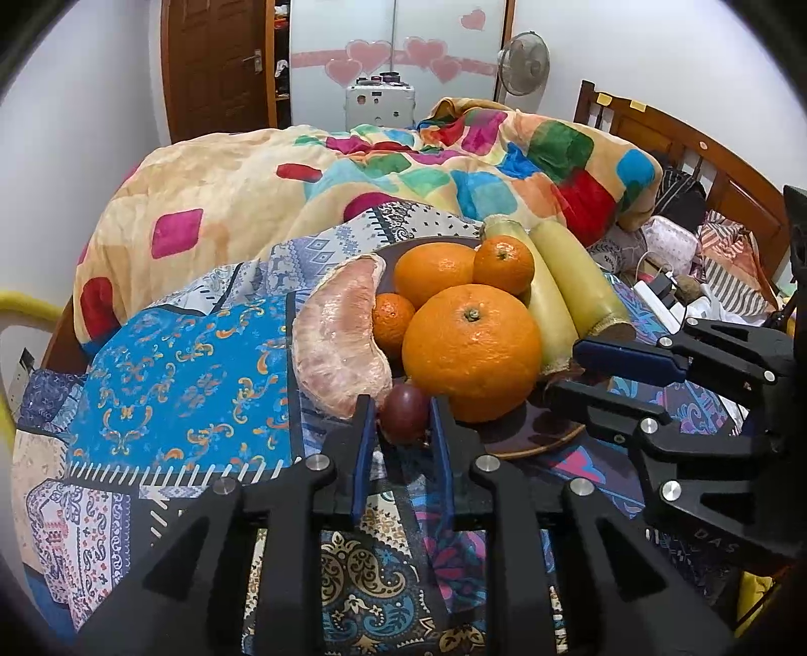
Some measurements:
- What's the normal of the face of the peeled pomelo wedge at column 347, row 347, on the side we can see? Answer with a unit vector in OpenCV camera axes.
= [0.21, -0.56, -0.80]
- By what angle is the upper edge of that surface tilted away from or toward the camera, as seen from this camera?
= Away from the camera by 31°.
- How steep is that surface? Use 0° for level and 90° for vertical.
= 14°.
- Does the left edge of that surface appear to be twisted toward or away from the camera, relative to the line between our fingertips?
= Toward the camera.
